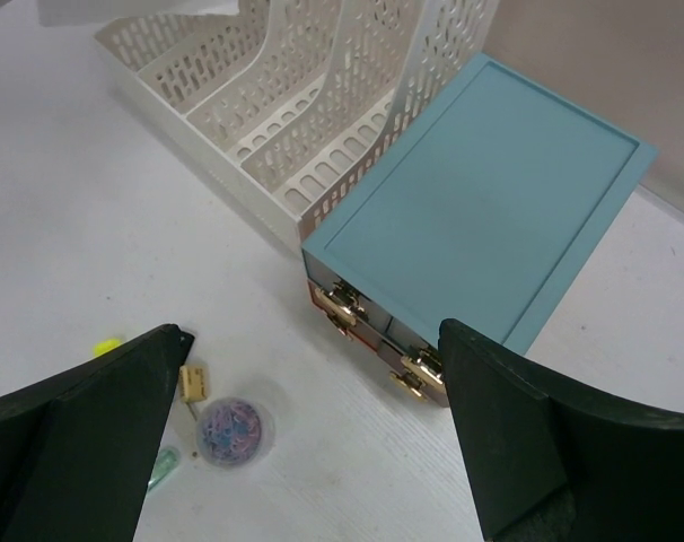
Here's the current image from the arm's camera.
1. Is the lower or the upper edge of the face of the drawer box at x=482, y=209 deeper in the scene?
The upper edge
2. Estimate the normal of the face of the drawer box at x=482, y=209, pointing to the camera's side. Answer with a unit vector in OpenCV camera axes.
(0.00, -0.34, -0.94)
